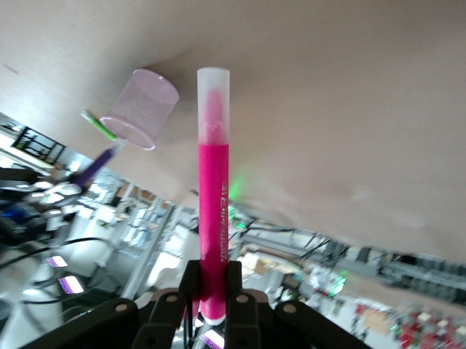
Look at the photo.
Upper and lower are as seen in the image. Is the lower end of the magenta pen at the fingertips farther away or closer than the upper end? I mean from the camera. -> farther away
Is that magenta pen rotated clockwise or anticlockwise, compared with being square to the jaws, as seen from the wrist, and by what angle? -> clockwise by 1°
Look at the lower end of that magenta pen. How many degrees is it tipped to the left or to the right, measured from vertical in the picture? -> 0°
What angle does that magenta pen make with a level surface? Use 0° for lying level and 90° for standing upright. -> 58°
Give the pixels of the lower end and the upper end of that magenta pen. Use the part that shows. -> 213,325 and 214,68
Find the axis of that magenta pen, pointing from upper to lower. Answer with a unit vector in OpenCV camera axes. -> (-0.01, 1.00, 0.09)
